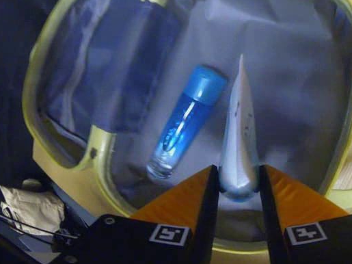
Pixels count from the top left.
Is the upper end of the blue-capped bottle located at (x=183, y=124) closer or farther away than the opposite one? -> Closer
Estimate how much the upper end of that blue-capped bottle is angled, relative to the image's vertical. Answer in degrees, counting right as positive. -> 28
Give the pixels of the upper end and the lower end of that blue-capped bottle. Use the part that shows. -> (x=214, y=68) and (x=154, y=179)
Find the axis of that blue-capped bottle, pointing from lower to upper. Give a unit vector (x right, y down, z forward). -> x=0.41, y=-0.85, z=-0.33
